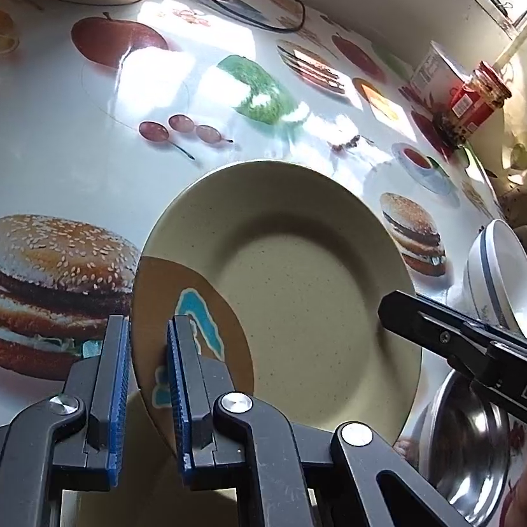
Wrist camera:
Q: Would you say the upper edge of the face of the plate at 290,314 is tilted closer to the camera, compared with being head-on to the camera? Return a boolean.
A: false
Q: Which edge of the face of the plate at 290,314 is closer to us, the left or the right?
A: left
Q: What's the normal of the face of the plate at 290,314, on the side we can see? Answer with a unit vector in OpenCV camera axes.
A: (0.52, -0.25, -0.82)
